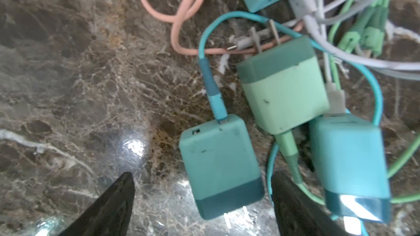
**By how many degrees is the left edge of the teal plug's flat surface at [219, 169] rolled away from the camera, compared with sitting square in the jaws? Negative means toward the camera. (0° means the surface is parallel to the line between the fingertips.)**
-1

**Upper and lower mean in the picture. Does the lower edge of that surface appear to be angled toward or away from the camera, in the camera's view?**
Away

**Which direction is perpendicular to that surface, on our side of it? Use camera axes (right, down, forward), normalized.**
(0.08, 0.15, -0.98)

